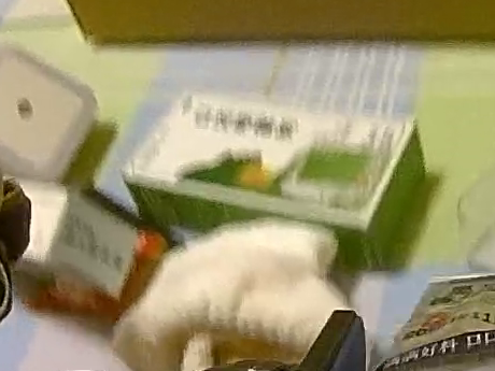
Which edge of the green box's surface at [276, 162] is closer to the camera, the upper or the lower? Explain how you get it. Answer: Normal (right, down, forward): (-0.28, -0.65, -0.70)
Result: lower
